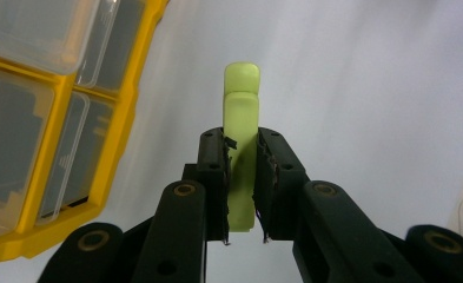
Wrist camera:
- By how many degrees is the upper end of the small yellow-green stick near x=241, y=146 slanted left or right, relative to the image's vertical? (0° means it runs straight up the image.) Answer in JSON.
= {"direction": "none", "degrees": 0}
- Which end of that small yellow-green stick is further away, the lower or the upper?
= The lower end.
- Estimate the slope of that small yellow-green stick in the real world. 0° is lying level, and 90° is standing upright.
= 17°.
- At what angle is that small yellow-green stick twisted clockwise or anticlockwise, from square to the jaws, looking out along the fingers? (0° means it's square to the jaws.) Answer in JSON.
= {"direction": "anticlockwise", "degrees": 2}
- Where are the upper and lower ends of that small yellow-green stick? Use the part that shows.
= x=241, y=62 and x=242, y=232
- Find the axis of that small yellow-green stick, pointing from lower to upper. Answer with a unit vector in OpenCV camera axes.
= x=-0.02, y=-0.95, z=-0.31
